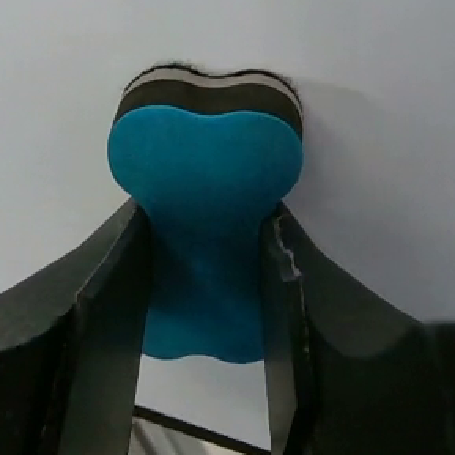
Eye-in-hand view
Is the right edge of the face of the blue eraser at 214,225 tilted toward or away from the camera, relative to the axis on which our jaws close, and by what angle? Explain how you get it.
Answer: Normal (right, down, forward): x=-0.08, y=0.60, z=-0.80
Line between the fingertips: x=1.00, y=0.01, z=-0.01
Result: Toward the camera by 4 deg
